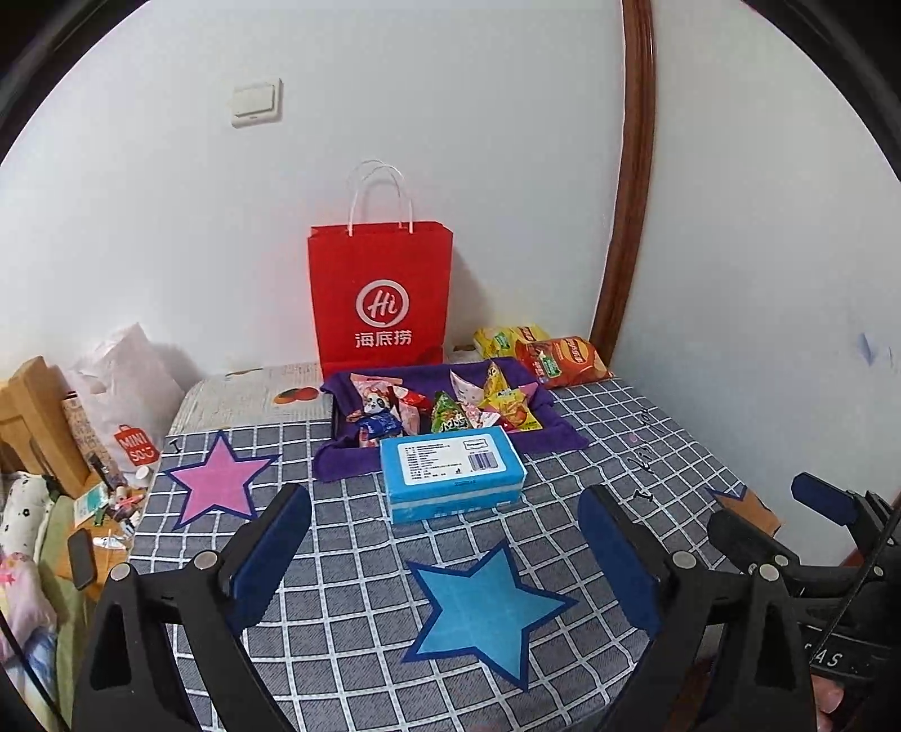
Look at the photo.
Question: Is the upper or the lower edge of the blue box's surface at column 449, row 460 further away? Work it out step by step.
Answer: Normal (right, down, forward): [0.06, -0.85, -0.52]
Result: Upper

